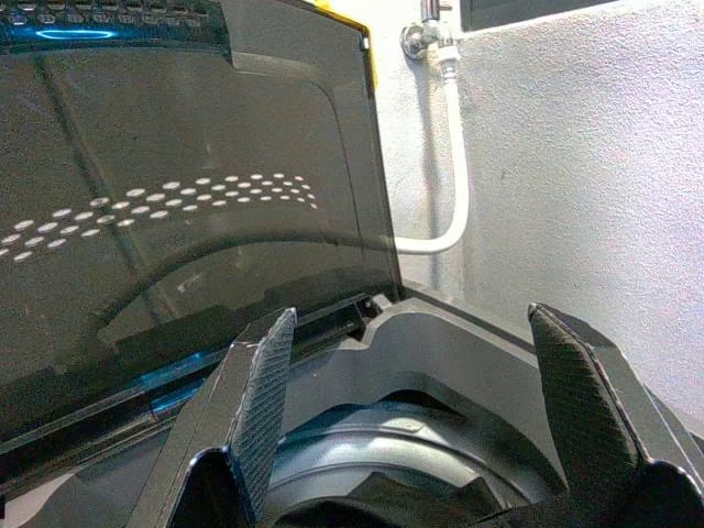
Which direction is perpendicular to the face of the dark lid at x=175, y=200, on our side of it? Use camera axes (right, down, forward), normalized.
x=0.60, y=0.25, z=-0.76

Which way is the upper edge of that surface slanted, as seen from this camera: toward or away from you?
Toward.

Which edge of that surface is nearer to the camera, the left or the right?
Left.

